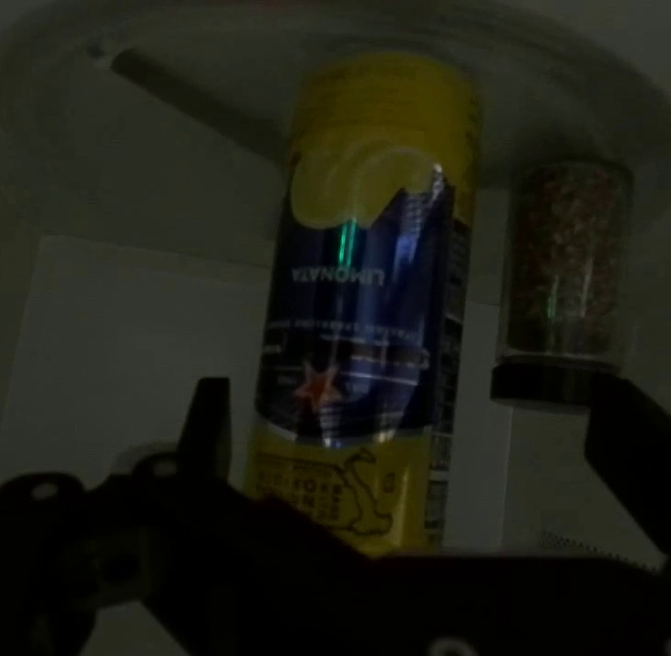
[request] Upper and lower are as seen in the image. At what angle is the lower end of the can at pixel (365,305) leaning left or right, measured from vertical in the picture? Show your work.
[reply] Ends: lower (338,549); upper (393,52)
Result: 6 degrees left
